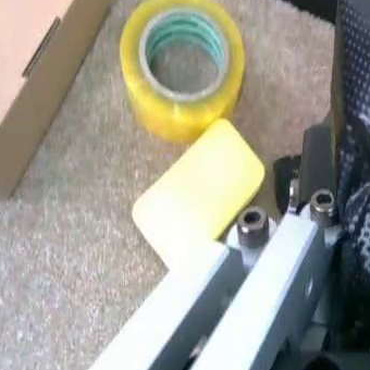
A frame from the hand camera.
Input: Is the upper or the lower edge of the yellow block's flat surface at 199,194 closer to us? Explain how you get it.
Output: Normal (right, down, forward): [0.01, -0.29, -0.96]
Result: The lower edge.
